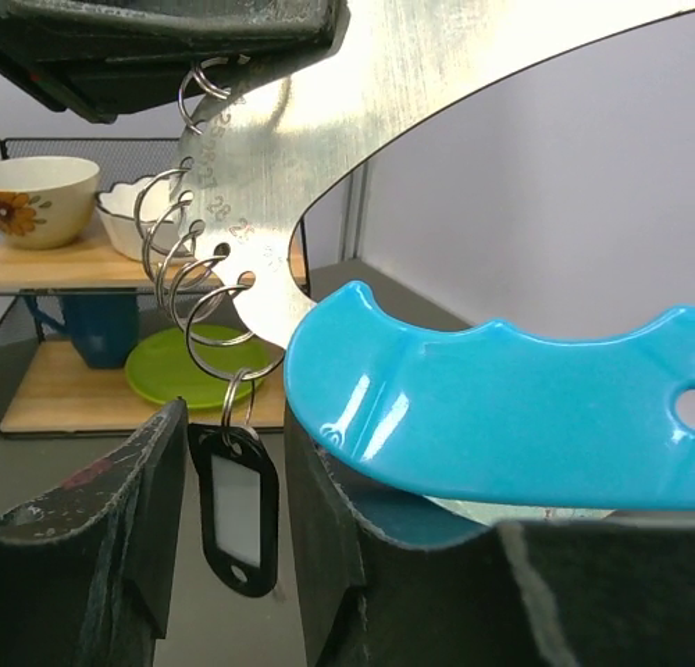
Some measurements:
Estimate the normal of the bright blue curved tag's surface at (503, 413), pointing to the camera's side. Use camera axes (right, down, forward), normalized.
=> [-0.31, -0.22, -0.93]
